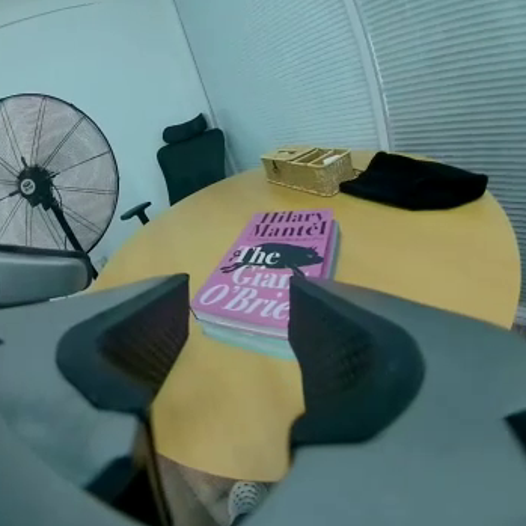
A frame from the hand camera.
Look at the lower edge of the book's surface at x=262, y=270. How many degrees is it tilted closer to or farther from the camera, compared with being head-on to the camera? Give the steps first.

Normal (right, down, forward): (-0.28, -0.73, -0.63)
Result: Closer by 47°.

